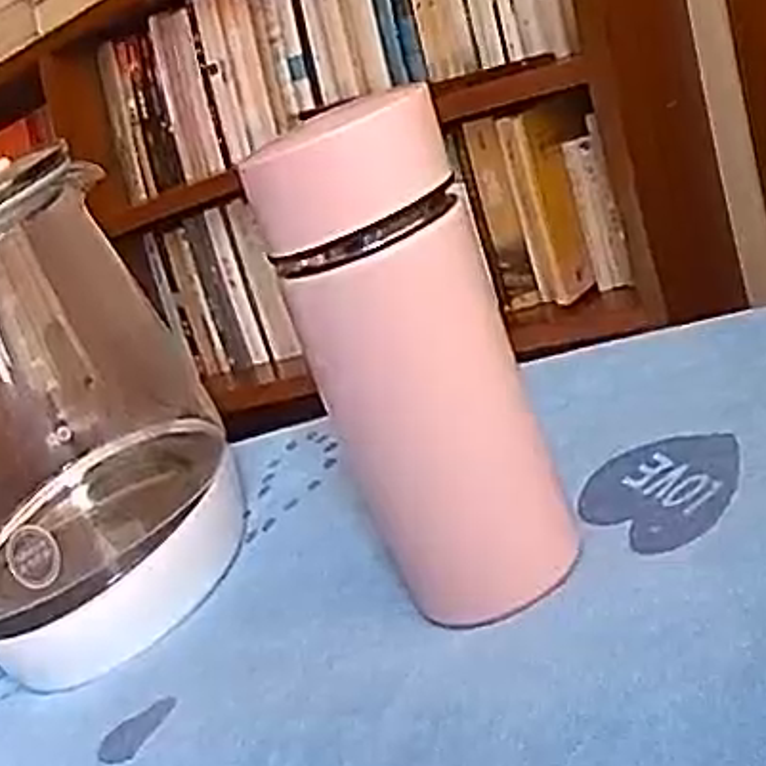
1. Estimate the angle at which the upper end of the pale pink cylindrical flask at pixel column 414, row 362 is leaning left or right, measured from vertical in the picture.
Left by 20 degrees
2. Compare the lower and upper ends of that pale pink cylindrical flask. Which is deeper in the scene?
Lower
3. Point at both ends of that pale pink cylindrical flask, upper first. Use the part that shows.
column 336, row 108 and column 514, row 611
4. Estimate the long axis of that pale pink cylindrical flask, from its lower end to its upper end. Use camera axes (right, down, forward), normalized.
x=-0.37, y=-0.88, z=-0.30
